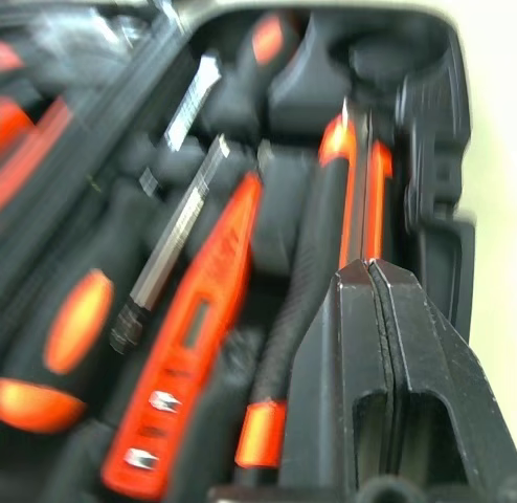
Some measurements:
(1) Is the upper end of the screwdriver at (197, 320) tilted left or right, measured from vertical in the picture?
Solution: right
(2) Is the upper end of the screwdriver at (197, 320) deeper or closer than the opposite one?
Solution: deeper
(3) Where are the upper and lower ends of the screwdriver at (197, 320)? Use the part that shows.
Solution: (258, 175) and (125, 496)
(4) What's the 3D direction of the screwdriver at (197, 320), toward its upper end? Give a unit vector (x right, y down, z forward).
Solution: [0.29, -0.81, 0.51]
